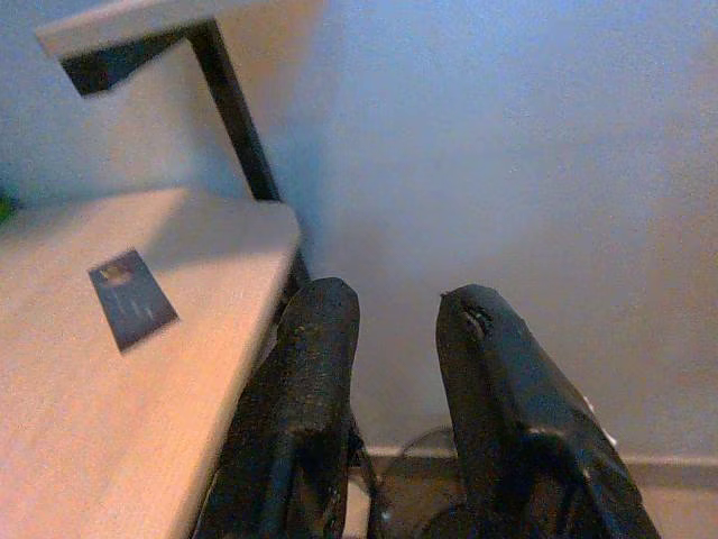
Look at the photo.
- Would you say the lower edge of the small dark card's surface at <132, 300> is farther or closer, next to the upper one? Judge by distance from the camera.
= closer
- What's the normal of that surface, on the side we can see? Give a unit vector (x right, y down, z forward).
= (-0.19, -0.78, -0.60)
